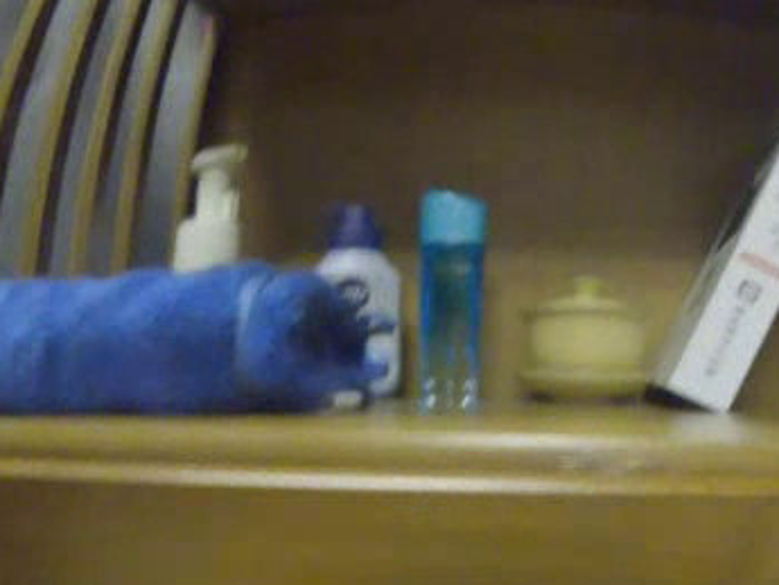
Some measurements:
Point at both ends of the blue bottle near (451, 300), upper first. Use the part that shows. (451, 188) and (452, 412)
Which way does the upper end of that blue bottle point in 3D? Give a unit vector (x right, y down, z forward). (-0.02, -1.00, 0.00)
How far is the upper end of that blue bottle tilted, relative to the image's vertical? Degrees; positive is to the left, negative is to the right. 0
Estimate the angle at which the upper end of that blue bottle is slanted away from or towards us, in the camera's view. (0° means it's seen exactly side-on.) 1 deg towards us
